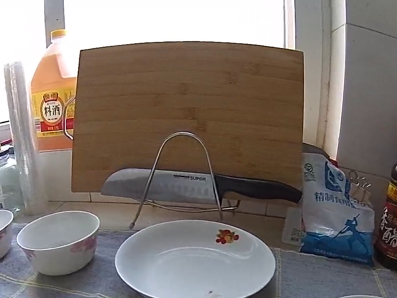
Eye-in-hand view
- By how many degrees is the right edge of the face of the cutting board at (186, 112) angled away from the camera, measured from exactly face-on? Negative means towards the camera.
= -8
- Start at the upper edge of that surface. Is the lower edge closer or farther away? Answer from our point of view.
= closer
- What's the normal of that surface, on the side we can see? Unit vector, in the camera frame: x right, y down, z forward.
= (-0.09, -0.12, -0.99)
